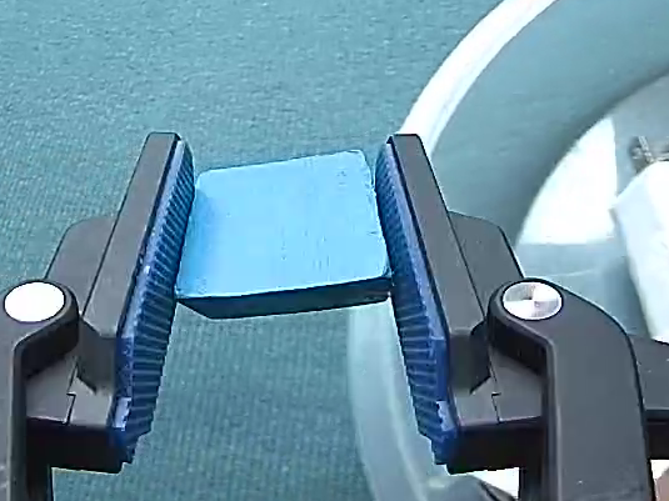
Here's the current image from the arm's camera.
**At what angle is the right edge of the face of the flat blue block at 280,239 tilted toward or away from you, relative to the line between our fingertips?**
8 degrees toward

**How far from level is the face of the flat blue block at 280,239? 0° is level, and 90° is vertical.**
16 degrees

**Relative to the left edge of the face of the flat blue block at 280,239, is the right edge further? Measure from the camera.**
nope

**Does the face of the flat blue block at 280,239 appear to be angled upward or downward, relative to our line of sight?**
up

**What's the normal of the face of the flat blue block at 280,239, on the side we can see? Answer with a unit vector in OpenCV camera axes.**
(-0.10, -0.67, -0.74)

